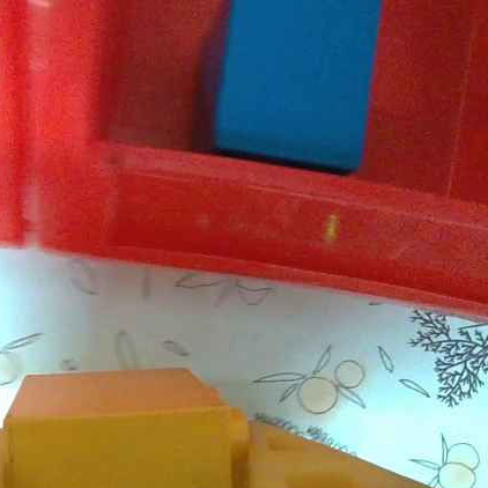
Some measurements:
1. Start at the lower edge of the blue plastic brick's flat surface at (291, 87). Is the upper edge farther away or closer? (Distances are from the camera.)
farther away
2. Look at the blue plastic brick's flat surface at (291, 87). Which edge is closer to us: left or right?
the left edge
